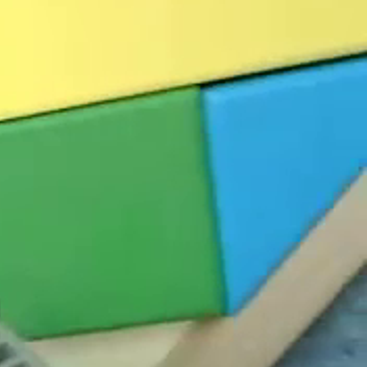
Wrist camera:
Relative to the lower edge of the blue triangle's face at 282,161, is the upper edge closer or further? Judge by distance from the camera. closer
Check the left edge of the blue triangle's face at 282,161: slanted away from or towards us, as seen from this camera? towards
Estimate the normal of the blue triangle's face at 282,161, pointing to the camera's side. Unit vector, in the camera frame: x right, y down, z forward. [0.30, 0.26, -0.92]
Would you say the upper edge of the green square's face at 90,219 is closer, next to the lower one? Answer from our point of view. yes
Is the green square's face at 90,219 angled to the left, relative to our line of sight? no
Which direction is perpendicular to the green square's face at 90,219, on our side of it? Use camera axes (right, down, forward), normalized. [0.31, 0.25, -0.92]
